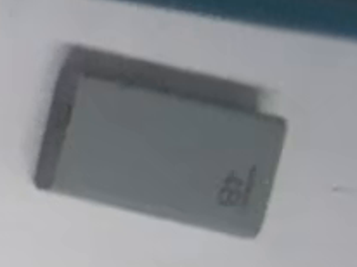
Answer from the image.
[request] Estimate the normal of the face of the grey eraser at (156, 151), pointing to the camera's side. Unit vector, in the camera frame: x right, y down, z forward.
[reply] (0.49, 0.04, -0.87)
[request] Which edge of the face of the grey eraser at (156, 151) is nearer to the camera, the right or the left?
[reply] left
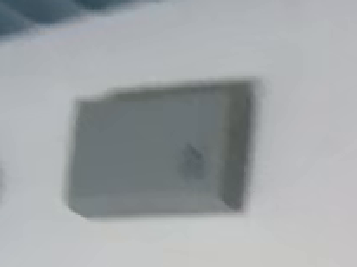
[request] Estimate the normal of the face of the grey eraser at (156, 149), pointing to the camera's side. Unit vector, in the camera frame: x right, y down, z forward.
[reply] (-0.61, -0.36, -0.71)
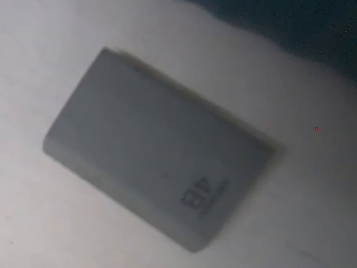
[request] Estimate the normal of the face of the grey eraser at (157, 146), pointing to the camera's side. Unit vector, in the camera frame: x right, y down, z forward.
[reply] (0.28, -0.34, -0.90)
